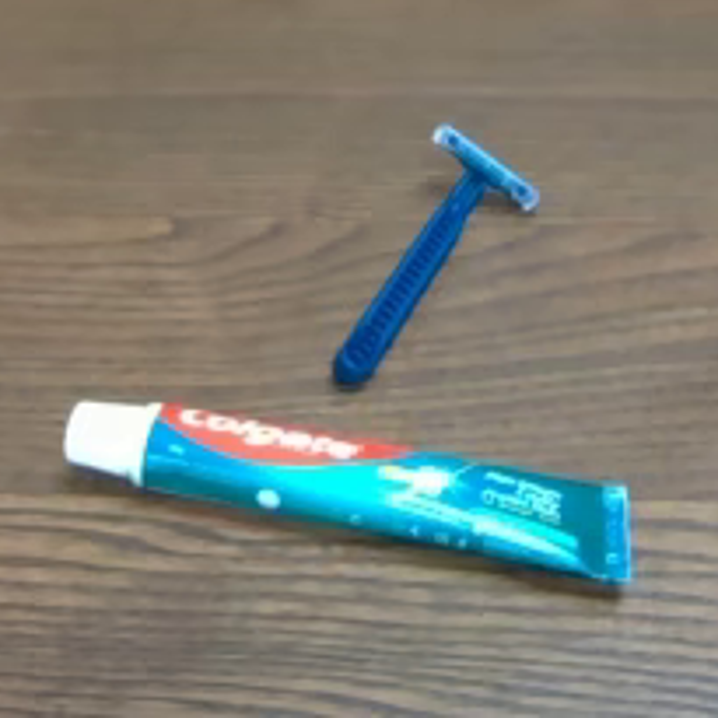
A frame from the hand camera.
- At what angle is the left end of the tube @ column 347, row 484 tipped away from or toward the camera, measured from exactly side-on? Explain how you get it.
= Ends: left column 66, row 428; right column 633, row 540
Axis, right to left (right, down, forward): (-0.98, -0.18, 0.11)
Result: Away from the camera by 6°.
